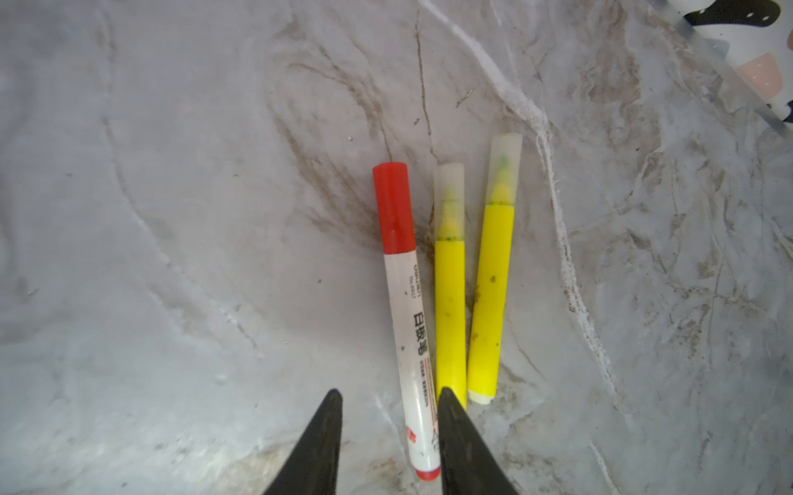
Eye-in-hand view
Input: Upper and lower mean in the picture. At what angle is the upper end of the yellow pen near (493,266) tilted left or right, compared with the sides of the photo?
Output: Right by 6 degrees.
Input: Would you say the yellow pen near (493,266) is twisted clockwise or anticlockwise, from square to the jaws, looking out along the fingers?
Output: Clockwise.
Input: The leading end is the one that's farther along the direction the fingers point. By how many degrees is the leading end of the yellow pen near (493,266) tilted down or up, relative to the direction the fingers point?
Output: Up by 61 degrees.
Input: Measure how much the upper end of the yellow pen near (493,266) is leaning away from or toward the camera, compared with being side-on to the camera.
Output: 0 degrees.
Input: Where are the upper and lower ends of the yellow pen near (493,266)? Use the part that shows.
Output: (506,133) and (479,403)
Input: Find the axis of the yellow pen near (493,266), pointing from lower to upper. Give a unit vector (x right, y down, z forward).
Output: x=0.12, y=-0.99, z=0.03
